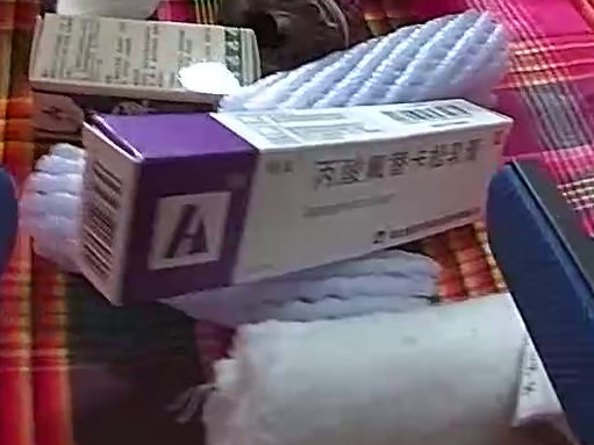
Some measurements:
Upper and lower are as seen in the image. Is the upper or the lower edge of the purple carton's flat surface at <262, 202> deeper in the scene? The lower edge
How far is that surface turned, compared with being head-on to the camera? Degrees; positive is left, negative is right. -39
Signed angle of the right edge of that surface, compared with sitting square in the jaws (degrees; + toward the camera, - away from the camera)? -34
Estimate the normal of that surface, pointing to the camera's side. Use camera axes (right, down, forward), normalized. (0.62, 0.42, -0.67)
